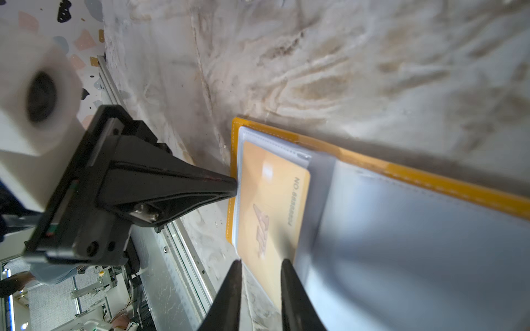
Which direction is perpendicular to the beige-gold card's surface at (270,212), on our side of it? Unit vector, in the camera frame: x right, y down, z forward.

[-0.77, 0.12, -0.62]

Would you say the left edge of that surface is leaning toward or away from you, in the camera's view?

Away from me.

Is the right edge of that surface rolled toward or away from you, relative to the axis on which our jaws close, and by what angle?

Toward me by 52 deg.

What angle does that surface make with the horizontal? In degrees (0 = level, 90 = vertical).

9 deg.

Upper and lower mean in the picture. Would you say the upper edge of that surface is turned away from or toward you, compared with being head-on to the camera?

Toward me.

